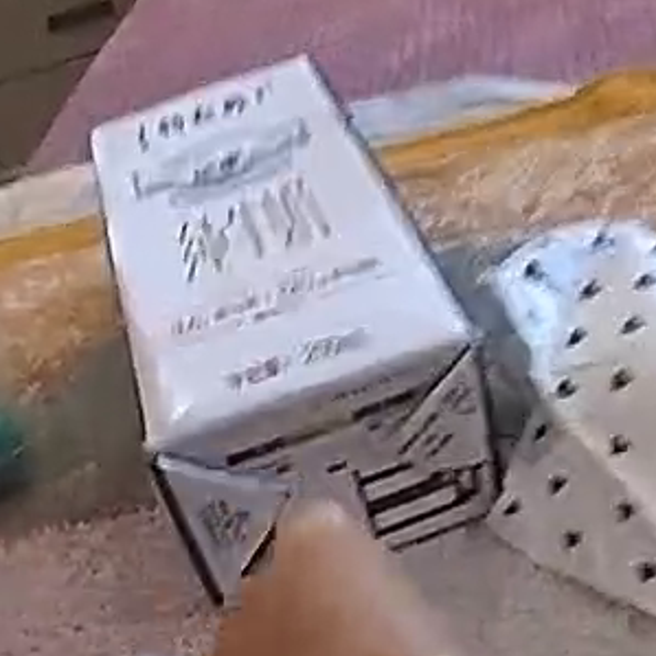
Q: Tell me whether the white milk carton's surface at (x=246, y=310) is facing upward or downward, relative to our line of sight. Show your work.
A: Normal (right, down, forward): x=-0.25, y=-0.82, z=-0.52
Result: upward
